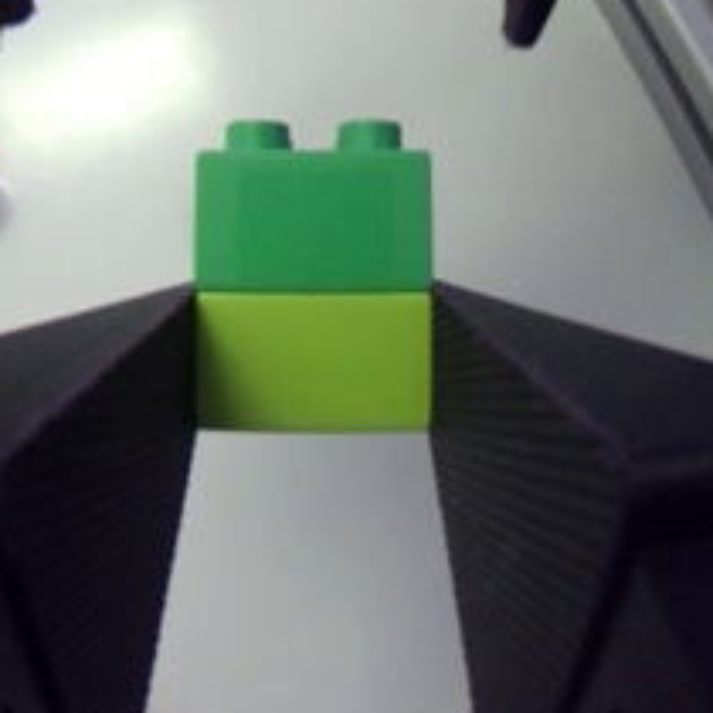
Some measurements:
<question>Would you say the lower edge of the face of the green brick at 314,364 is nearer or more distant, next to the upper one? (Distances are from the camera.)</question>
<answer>More distant.</answer>
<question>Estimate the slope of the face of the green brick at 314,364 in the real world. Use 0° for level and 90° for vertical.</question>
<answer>17 degrees.</answer>
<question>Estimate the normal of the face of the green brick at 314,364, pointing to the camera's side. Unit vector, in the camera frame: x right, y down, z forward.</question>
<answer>[0.04, 0.19, -0.98]</answer>
